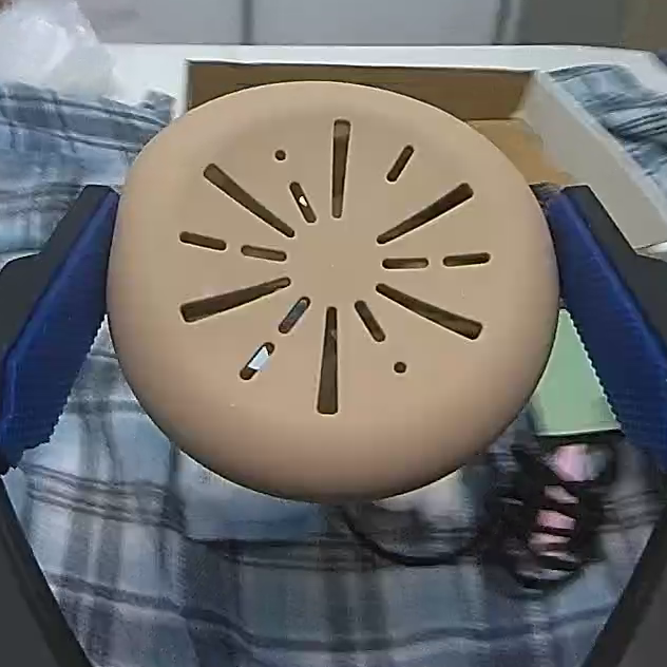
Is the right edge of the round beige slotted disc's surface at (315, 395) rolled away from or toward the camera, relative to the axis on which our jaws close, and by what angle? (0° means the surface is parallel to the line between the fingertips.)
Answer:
2° away from the camera
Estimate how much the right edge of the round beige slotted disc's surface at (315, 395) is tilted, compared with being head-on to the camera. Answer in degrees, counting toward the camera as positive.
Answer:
-1
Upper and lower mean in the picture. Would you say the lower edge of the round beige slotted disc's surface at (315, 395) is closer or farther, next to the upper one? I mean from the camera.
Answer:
closer
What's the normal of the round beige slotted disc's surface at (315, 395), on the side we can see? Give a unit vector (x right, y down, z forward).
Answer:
x=0.05, y=-0.33, z=-0.94
